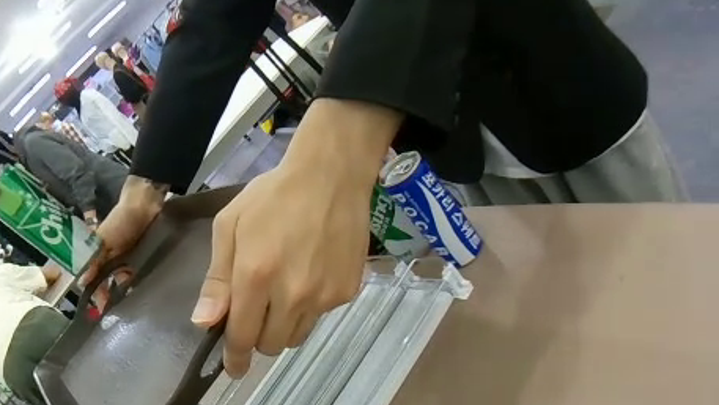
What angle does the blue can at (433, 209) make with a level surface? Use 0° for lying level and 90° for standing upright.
88 degrees
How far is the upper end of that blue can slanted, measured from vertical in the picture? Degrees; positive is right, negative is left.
-39
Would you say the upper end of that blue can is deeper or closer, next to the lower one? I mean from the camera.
closer
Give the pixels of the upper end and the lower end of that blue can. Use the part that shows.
(392, 160) and (472, 260)
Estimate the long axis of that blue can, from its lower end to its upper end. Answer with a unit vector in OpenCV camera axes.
(-0.62, -0.67, -0.40)
